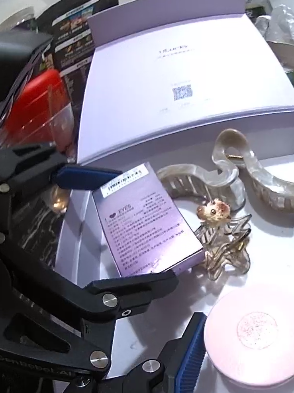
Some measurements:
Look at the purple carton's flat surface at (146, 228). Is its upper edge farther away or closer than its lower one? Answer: farther away
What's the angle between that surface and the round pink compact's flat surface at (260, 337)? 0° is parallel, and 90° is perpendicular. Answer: 14°
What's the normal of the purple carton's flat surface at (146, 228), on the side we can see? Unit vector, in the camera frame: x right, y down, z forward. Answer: [-0.23, -0.66, -0.72]
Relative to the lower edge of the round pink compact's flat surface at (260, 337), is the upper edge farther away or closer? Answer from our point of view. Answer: farther away
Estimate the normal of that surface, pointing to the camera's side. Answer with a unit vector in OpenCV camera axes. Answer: [-0.33, -0.78, -0.52]
